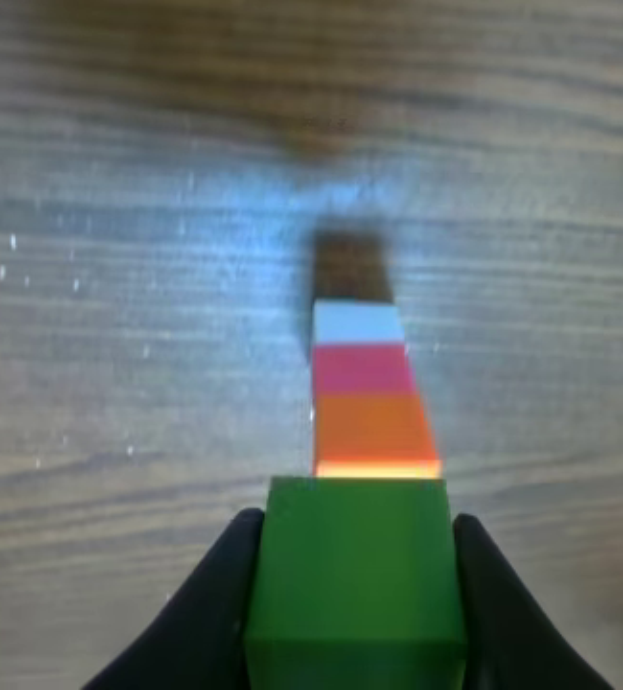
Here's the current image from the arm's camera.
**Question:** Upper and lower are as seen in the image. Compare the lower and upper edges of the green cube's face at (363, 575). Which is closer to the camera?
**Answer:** Lower.

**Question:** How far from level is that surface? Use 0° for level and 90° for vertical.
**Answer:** 79 deg.

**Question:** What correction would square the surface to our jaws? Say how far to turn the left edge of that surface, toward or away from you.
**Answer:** 0 deg.

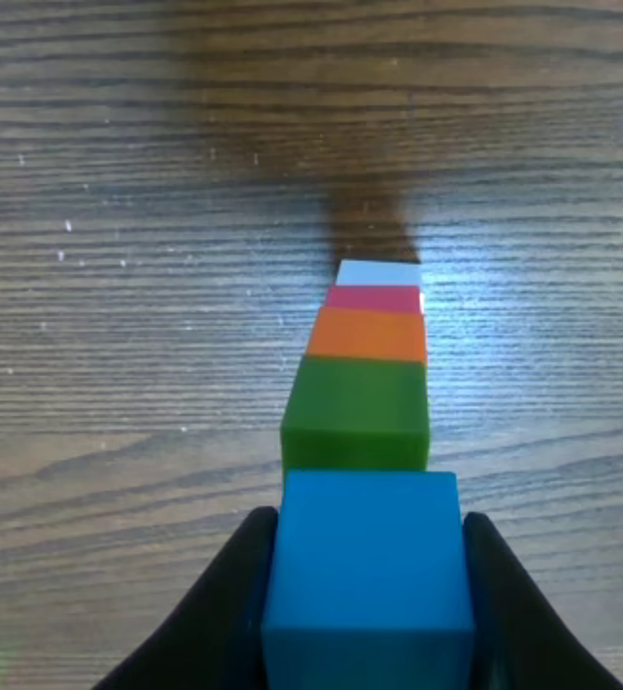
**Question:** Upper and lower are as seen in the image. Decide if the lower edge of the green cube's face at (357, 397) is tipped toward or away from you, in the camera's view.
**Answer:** Toward.

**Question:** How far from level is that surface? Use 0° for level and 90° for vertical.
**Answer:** 87 deg.

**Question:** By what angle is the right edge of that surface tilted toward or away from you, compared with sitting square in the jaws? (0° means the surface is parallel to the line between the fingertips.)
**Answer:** 1 deg away.

